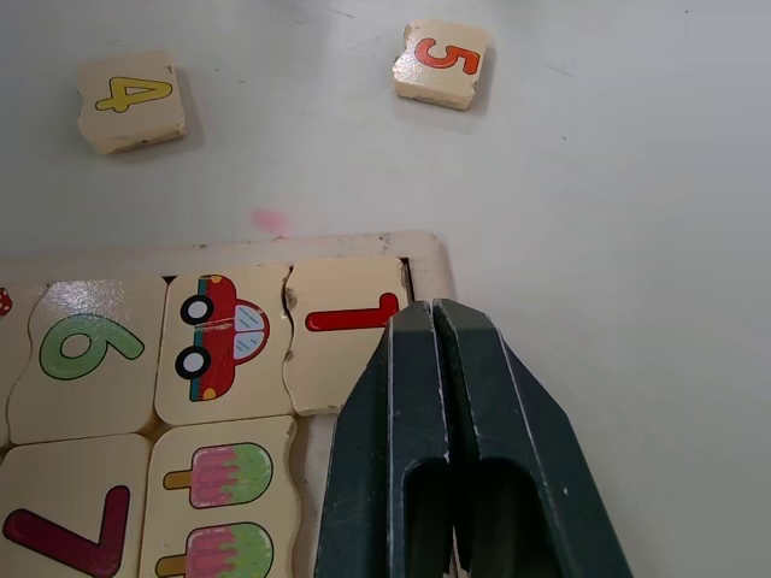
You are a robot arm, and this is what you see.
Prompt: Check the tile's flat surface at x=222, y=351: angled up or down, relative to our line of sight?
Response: up

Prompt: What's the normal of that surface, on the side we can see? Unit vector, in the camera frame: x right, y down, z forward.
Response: (0.06, -0.48, -0.87)

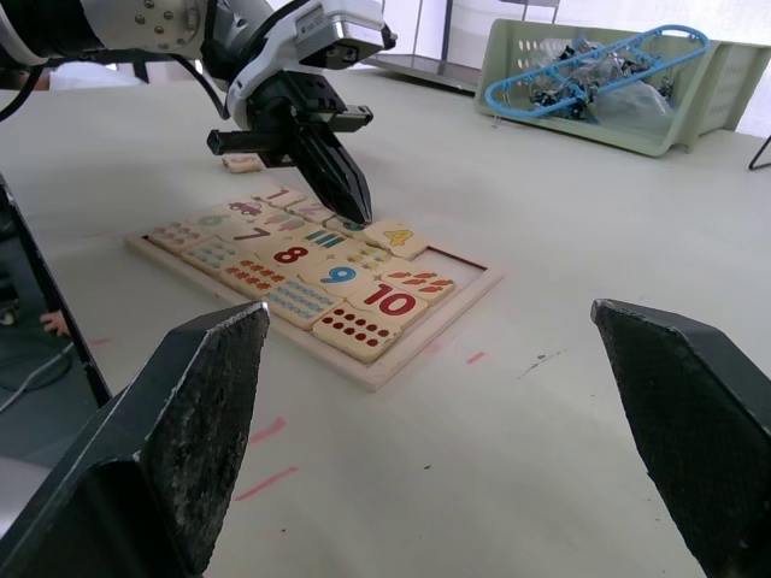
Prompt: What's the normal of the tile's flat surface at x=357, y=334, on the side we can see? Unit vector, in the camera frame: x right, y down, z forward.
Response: (0.04, -0.83, -0.55)

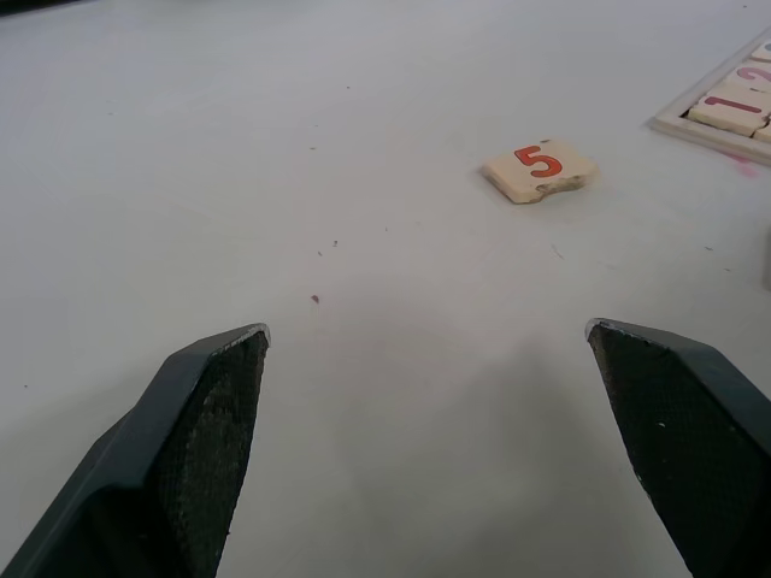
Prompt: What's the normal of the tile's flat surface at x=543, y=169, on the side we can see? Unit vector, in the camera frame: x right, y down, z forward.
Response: (-0.07, -0.69, -0.72)

